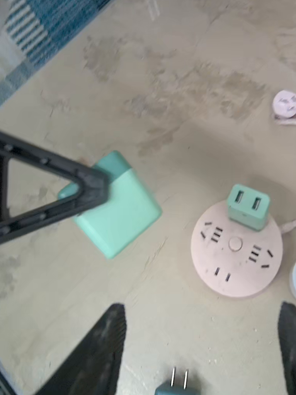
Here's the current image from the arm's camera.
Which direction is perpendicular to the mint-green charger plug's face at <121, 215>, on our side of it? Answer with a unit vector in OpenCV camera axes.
[0.09, 0.10, -0.99]
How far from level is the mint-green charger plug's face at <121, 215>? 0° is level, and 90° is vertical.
39 degrees
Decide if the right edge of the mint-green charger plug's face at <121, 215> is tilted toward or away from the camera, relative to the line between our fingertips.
away
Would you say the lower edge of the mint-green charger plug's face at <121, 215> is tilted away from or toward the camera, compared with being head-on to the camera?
away
